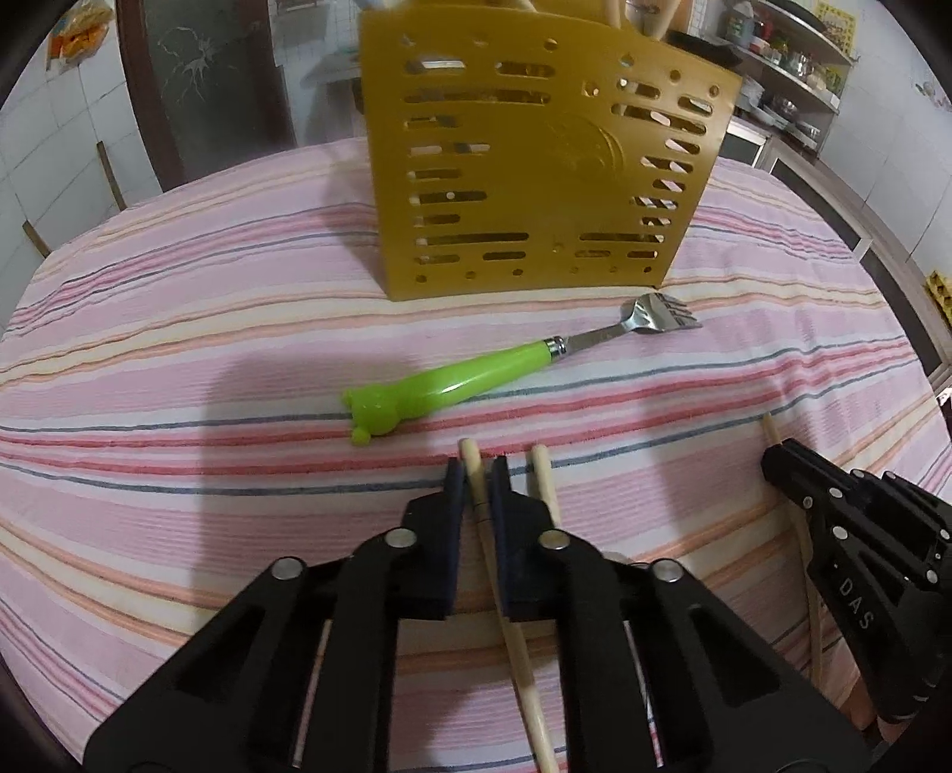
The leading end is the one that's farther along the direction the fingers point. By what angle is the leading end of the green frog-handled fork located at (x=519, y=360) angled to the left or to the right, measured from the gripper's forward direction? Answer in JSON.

{"direction": "right", "degrees": 67}

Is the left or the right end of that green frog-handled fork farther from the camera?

right

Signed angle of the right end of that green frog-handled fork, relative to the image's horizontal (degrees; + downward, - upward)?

-19

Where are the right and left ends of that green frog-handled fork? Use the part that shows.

(x=693, y=299) and (x=345, y=422)

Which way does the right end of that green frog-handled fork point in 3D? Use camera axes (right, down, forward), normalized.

[0.89, -0.32, 0.31]

